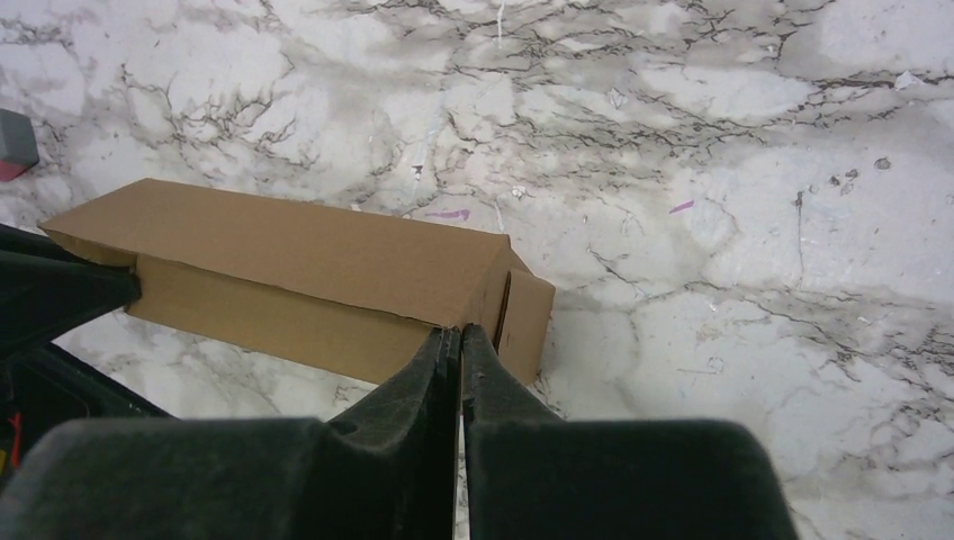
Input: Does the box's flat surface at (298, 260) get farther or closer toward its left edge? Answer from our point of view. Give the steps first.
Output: Normal (right, down, forward): [-0.08, -0.74, -0.67]
Result: farther
